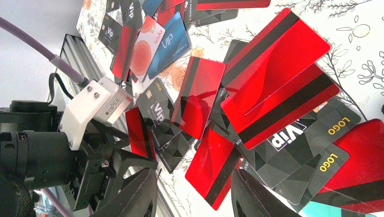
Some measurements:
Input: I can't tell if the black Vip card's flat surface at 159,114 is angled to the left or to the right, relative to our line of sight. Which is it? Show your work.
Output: Normal (right, down, forward): [-0.66, -0.04, -0.75]
Result: to the left
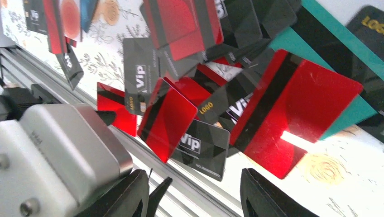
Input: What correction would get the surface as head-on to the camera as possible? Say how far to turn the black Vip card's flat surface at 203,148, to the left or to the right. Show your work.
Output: Normal (right, down, forward): [-0.57, 0.22, -0.79]
Result: turn it to the right by 35°
